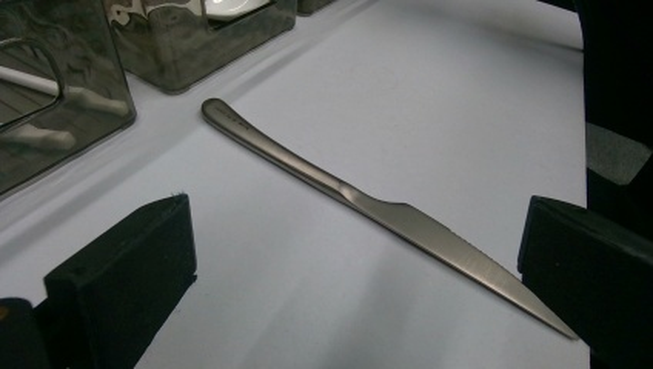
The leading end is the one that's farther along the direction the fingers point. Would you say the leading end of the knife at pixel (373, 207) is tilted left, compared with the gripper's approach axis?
yes
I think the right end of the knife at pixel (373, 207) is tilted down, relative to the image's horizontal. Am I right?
yes
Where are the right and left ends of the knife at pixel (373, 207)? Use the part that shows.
(584, 326) and (199, 110)
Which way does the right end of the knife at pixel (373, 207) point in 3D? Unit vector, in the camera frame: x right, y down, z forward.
x=0.85, y=0.48, z=-0.23
